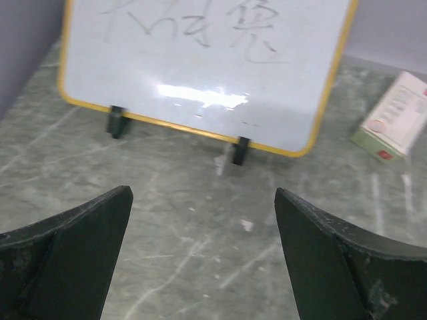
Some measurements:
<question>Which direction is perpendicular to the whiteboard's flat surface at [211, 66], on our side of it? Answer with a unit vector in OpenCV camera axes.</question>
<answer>x=-0.08, y=0.17, z=-0.98</answer>
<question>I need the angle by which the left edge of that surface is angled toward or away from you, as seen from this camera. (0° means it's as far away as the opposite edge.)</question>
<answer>5° away</answer>
